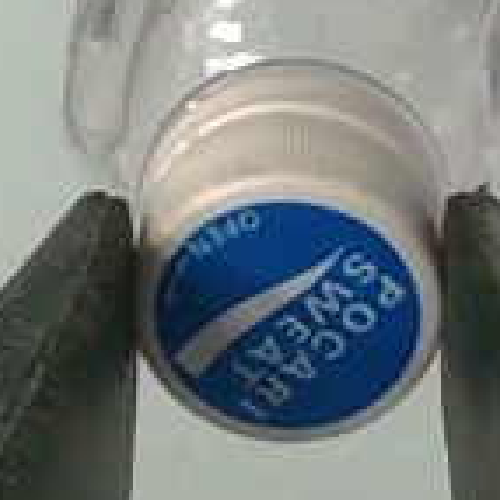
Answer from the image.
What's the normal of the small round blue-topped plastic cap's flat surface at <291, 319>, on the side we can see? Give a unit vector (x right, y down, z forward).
(-0.03, 0.39, -0.92)
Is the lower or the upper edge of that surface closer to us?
the upper edge
